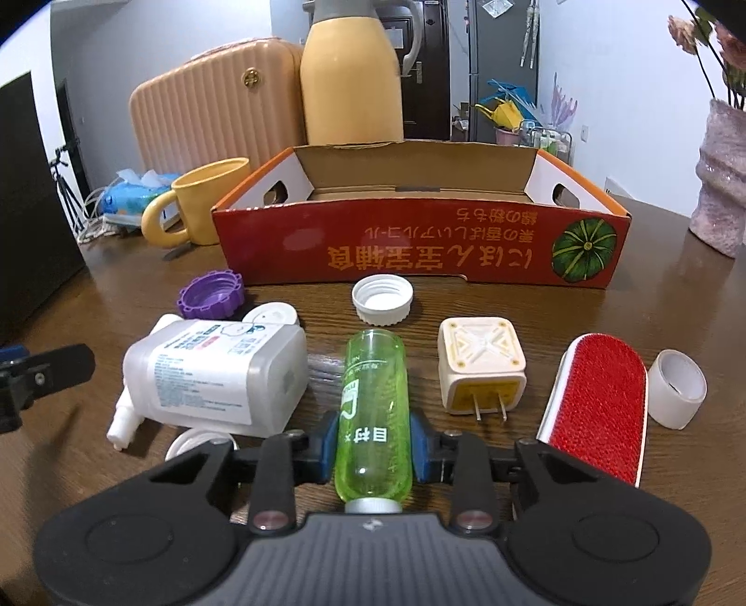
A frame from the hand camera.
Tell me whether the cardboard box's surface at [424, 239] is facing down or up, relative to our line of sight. down
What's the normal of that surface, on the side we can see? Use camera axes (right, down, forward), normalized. [-0.07, 0.64, -0.76]
